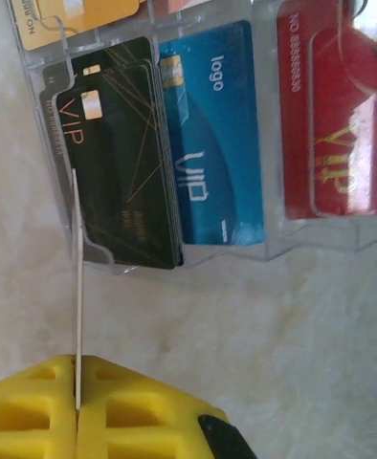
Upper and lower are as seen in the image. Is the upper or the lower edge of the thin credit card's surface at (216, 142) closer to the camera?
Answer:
upper
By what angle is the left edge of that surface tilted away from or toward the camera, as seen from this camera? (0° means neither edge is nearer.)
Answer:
away by 7 degrees
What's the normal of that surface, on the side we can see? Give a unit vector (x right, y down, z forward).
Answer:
x=-0.18, y=0.40, z=-0.90
